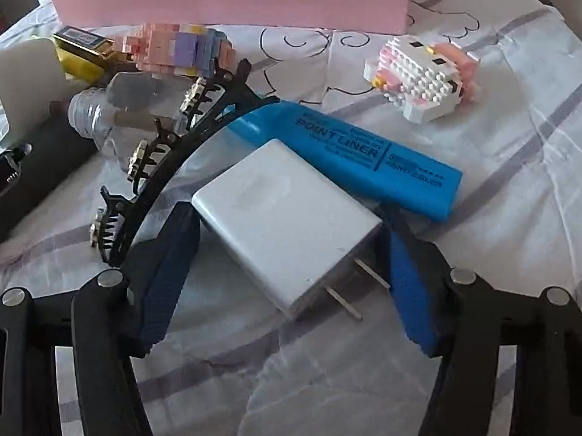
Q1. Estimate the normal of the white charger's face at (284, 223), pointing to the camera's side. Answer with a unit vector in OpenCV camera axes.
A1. [-0.04, -0.49, -0.87]

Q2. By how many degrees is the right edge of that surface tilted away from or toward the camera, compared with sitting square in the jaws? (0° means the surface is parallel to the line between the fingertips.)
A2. 4 degrees toward

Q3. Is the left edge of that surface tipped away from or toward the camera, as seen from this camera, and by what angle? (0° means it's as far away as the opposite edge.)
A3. 4 degrees away

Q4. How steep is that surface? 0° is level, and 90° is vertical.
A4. 2 degrees

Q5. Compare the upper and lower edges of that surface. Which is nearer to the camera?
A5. lower

